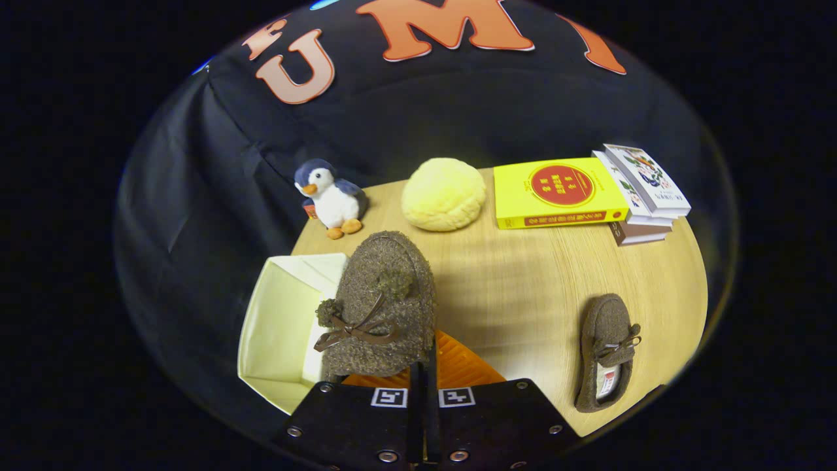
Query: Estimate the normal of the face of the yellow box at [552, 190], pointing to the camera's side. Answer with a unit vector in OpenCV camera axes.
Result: x=-0.46, y=-0.55, z=-0.70
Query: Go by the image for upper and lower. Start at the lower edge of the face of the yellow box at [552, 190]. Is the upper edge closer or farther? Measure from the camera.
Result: Farther.
